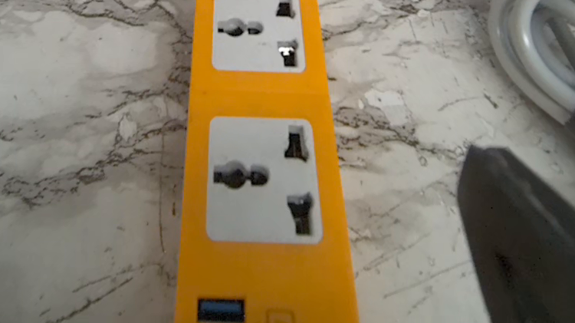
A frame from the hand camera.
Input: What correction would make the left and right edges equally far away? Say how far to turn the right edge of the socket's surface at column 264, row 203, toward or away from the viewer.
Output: turn it 6° toward the viewer
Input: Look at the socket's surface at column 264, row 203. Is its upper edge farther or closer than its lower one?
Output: farther
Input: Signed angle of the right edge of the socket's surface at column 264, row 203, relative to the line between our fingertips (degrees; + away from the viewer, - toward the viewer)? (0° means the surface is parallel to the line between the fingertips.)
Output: 3
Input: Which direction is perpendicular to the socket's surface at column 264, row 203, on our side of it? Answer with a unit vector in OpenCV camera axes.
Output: x=0.14, y=-0.36, z=-0.92
